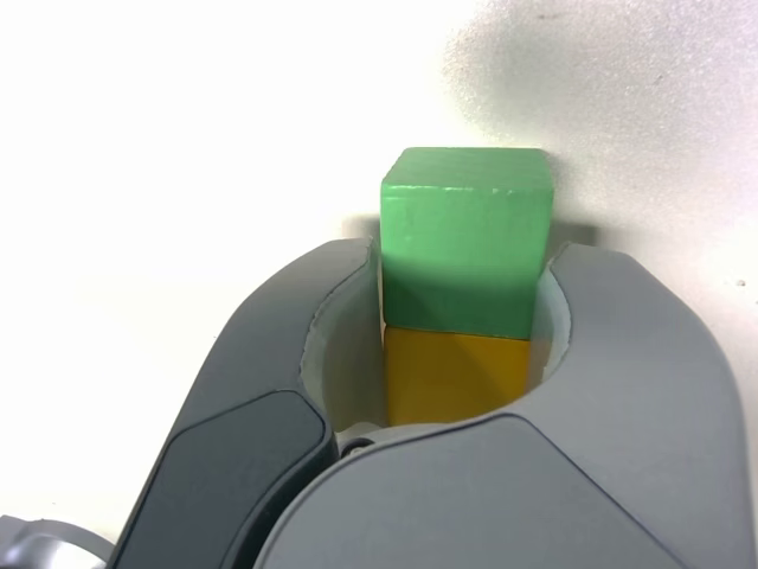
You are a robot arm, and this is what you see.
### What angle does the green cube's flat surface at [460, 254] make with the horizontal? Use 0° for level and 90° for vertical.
3 degrees.

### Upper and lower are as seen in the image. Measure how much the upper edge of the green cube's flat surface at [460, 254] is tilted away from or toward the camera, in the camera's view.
23 degrees toward the camera.

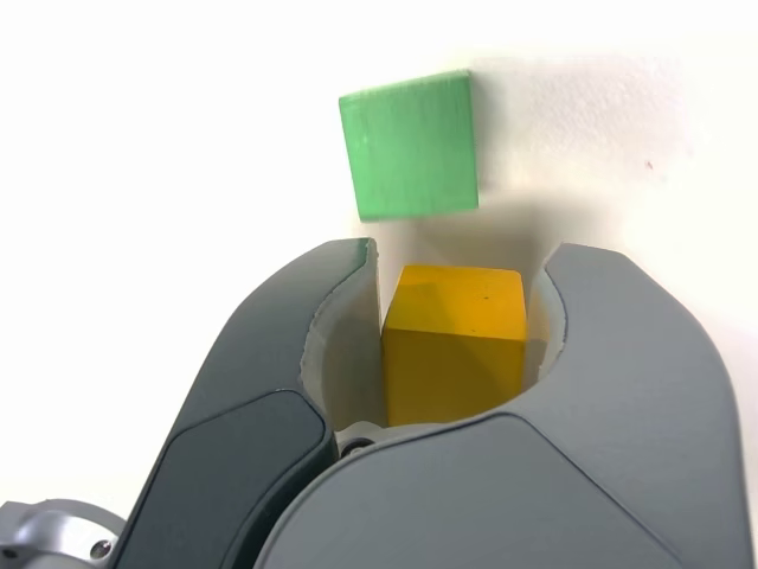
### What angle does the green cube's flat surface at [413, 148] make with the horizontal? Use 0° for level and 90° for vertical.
1 degree.

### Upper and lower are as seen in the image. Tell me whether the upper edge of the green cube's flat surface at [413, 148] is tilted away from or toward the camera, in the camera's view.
Toward the camera.

